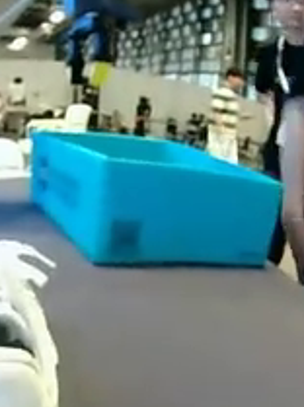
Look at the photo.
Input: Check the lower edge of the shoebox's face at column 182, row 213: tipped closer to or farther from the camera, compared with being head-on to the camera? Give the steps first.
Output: Normal (right, down, forward): [0.47, 0.28, -0.84]
Result: Farther from the camera.
